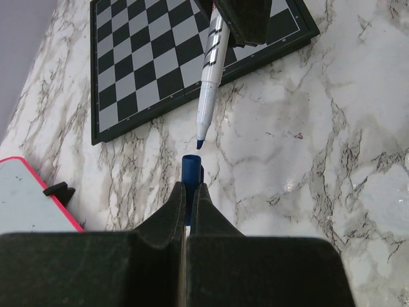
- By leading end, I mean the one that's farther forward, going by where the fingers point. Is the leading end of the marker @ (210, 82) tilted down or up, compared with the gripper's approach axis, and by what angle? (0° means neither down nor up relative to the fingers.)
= 53 deg up
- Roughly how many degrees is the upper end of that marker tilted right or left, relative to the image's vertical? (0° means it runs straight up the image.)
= 10 deg right
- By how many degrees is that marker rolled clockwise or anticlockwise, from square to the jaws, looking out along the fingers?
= 12 deg clockwise
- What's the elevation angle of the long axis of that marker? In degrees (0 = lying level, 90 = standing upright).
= 23 deg
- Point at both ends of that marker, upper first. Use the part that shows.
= (223, 6) and (199, 149)
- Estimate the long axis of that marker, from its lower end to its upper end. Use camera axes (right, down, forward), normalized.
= (0.17, -0.96, -0.21)
